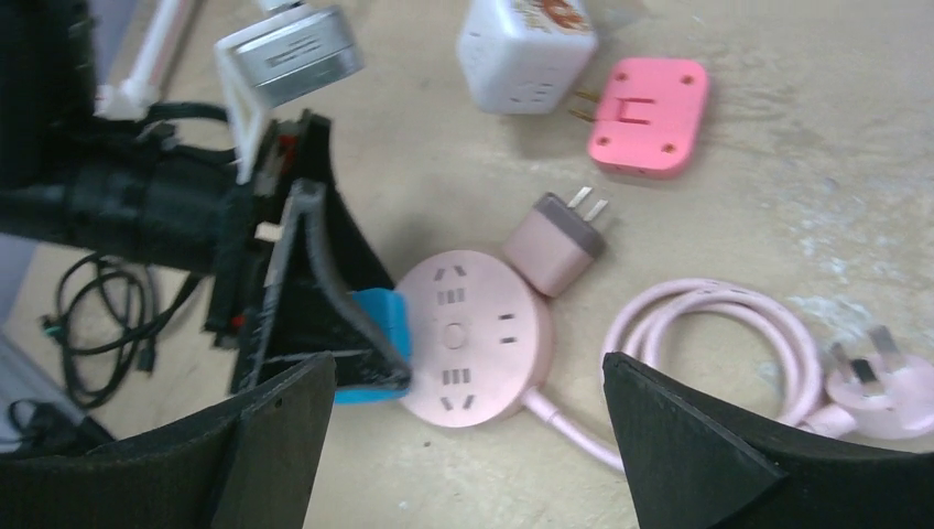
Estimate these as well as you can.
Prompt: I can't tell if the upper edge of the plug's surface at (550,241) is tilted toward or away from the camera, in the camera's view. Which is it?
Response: away from the camera

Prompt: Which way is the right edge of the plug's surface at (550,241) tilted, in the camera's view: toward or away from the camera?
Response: toward the camera

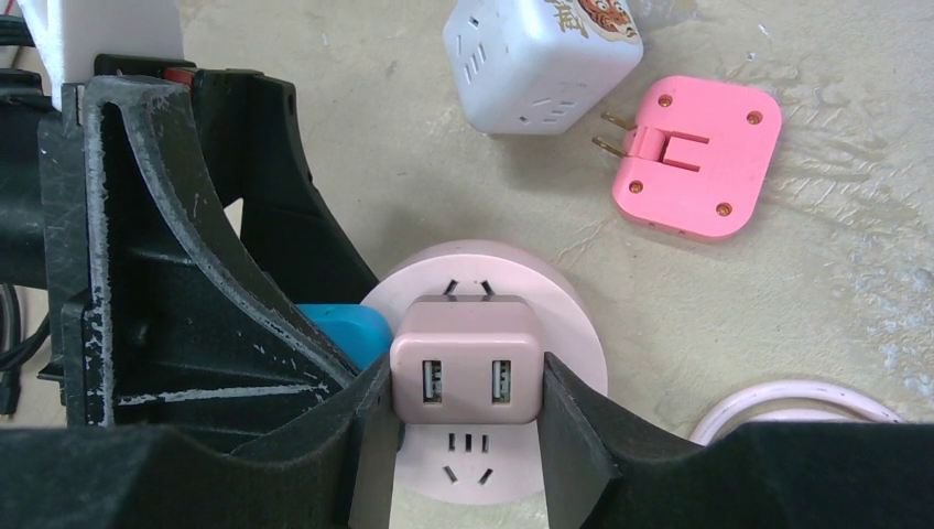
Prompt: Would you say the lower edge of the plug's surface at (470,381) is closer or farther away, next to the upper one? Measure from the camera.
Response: farther away

